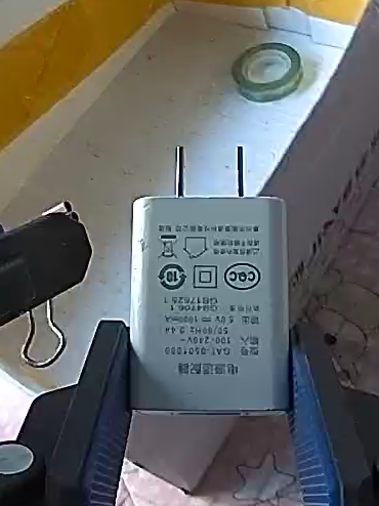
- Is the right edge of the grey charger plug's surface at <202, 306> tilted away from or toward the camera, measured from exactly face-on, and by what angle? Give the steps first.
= Normal (right, down, forward): (-0.04, -0.25, -0.97)
Result: toward by 1 degree
